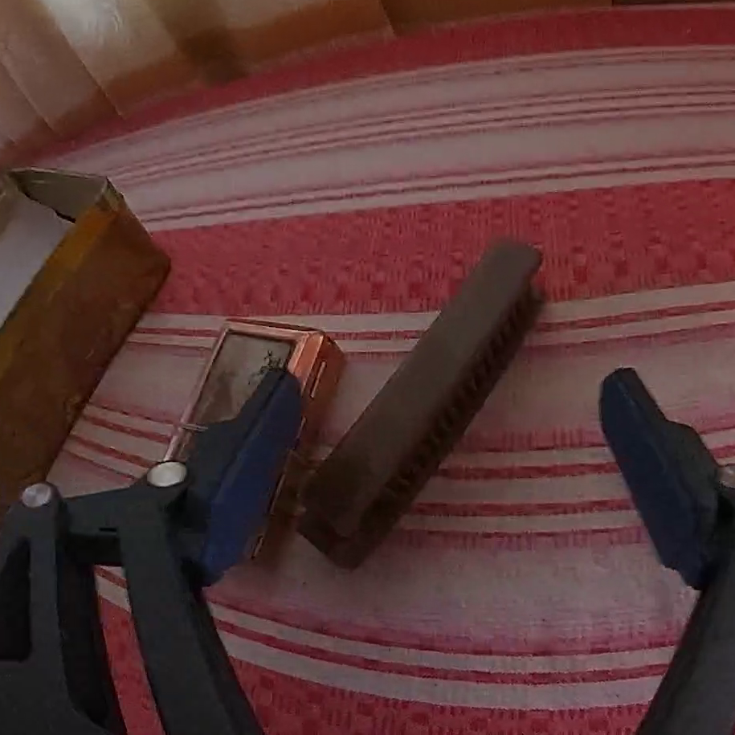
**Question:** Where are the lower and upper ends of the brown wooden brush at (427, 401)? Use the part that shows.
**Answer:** (316, 549) and (533, 247)

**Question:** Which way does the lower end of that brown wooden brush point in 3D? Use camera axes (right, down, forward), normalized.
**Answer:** [-0.60, 0.78, -0.18]

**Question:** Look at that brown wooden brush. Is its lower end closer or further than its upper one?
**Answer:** closer

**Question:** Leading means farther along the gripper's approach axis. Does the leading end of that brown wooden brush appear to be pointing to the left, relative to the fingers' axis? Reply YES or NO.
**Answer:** NO

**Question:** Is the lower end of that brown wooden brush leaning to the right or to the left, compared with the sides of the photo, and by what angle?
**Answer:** 36° left

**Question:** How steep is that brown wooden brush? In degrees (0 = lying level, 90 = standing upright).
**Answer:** 1°

